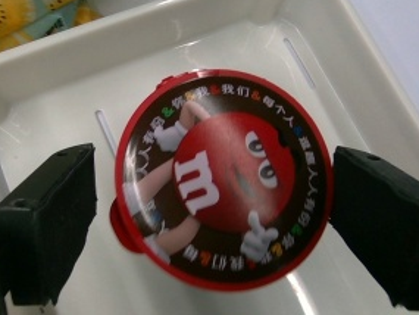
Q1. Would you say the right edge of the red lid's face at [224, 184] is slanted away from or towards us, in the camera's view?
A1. away from us

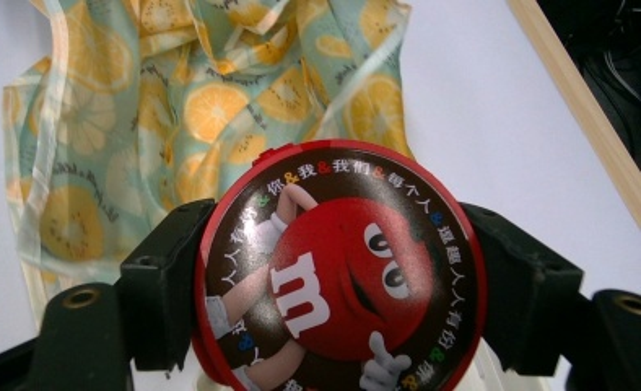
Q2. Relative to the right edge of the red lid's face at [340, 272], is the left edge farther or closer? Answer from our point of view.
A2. closer

